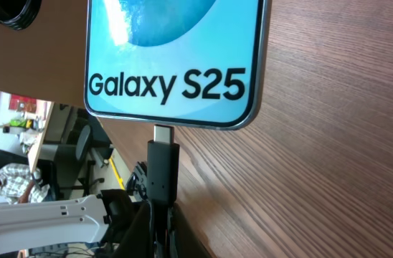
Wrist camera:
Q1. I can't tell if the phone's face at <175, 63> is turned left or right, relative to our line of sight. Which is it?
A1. left

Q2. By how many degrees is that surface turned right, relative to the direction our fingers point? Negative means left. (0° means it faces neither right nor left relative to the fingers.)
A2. -35

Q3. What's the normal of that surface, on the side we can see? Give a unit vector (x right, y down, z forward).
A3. [-0.41, 0.00, -0.91]

